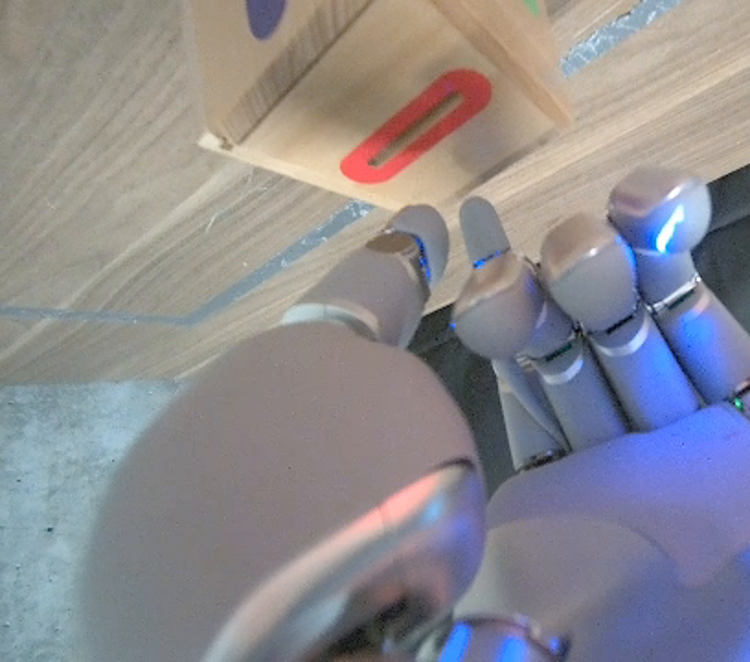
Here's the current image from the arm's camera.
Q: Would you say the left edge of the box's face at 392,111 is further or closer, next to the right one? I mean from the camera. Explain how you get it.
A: Normal (right, down, forward): (0.18, 0.94, -0.27)
Result: closer
